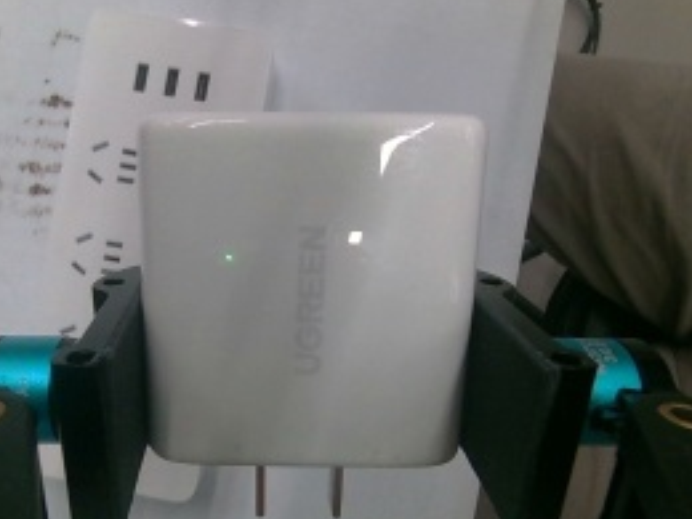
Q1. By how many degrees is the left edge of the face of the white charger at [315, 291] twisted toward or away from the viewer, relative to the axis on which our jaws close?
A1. Away from the viewer by 3 degrees

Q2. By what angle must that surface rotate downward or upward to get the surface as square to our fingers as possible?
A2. Turn it downward by 7 degrees

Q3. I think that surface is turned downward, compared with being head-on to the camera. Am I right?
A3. Yes

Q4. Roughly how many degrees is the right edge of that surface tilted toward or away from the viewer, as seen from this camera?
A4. Away from the viewer by 4 degrees

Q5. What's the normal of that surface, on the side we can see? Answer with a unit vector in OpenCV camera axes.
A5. x=0.12, y=0.13, z=-0.98

